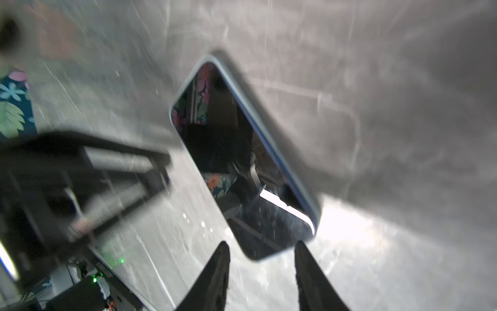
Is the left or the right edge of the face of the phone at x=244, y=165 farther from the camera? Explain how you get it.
Normal (right, down, forward): [-0.46, 0.21, -0.86]
Result: Left
